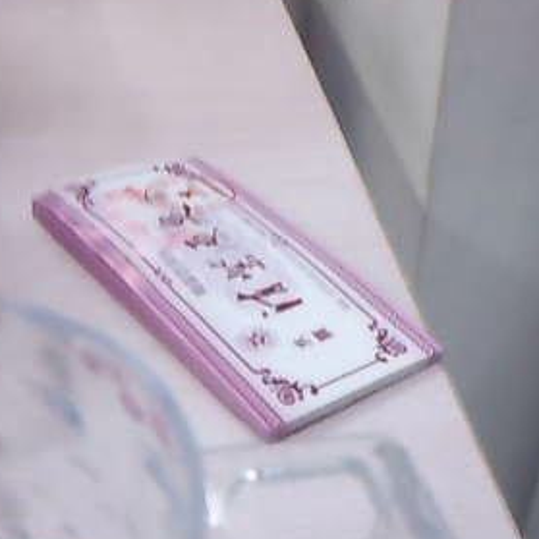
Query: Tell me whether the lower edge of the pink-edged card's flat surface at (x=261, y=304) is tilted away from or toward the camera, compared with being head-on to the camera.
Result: Toward
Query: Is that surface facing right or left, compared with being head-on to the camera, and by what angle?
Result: Right by 1 deg
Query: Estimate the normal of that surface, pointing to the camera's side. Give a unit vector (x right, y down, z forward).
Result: x=0.02, y=-0.80, z=-0.59
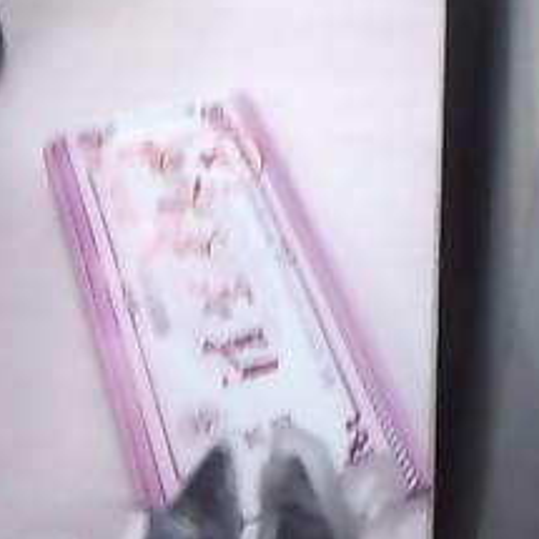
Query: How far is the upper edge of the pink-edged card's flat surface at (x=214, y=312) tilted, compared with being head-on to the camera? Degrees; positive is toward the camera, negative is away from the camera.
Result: -34
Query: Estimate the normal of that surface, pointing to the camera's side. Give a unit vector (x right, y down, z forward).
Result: x=-0.03, y=-0.59, z=-0.81
